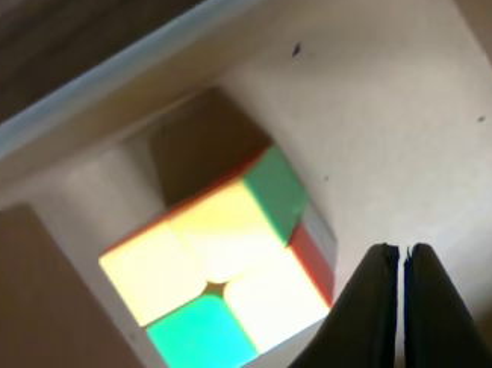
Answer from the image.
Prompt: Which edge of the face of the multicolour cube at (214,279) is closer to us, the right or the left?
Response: The right edge

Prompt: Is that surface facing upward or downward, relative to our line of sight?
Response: Downward

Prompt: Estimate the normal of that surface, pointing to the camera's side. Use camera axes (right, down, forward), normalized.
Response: [-0.23, 0.40, -0.89]

